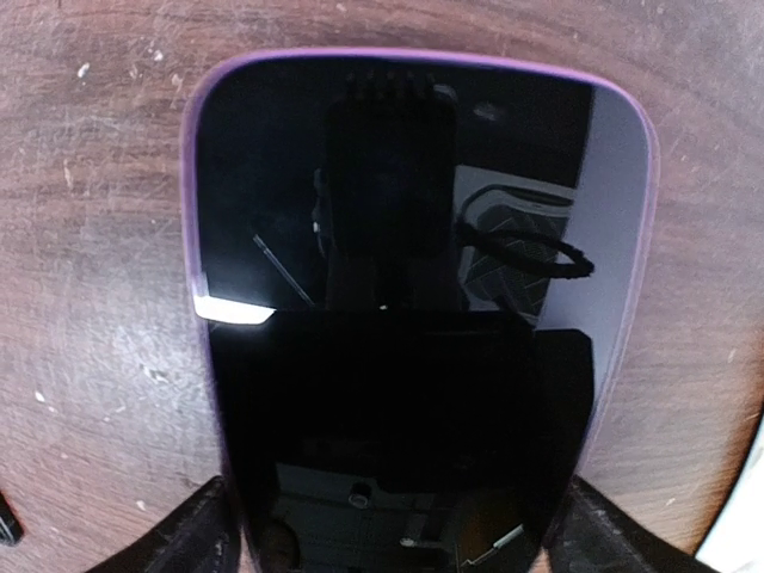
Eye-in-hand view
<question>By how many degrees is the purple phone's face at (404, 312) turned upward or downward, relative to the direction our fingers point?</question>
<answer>Upward by 15°.</answer>
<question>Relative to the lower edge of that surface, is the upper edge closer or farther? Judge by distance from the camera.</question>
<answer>Closer.</answer>
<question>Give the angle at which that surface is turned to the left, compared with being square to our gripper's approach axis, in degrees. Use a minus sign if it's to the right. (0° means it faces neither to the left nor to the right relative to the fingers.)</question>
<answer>-2</answer>
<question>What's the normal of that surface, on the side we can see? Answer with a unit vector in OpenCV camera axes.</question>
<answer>[0.02, 0.16, -0.99]</answer>
